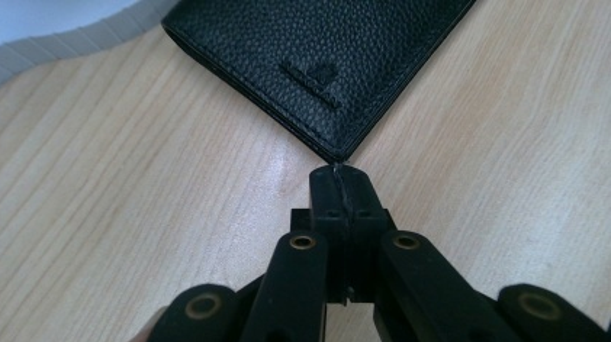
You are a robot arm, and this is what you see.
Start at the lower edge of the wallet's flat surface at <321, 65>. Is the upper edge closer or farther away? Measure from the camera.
Farther away

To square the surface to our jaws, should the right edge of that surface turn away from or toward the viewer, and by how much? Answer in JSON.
{"turn": "toward", "degrees": 1}

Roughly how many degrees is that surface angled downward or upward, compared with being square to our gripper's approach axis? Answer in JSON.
{"direction": "up", "degrees": 28}

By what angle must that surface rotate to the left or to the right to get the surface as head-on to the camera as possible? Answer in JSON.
{"turn": "left", "degrees": 4}

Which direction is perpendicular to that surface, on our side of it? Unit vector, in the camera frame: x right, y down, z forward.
x=0.02, y=-0.18, z=-0.98

